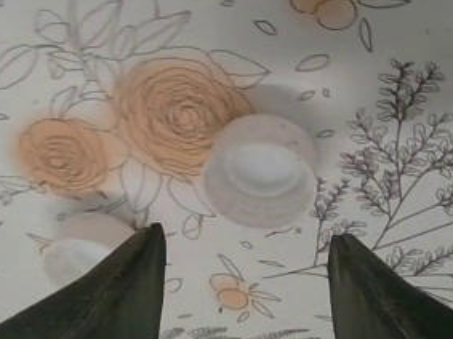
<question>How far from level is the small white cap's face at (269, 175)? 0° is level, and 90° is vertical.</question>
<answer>23 degrees</answer>
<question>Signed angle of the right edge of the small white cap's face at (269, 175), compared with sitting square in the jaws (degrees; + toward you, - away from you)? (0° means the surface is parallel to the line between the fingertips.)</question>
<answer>11</answer>
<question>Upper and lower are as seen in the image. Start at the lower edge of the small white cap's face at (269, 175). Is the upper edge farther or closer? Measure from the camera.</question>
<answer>Closer</answer>
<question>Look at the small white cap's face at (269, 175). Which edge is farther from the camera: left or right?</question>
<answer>Left</answer>
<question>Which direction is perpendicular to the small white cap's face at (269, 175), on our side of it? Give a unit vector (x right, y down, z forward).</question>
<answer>[-0.24, 0.23, -0.94]</answer>
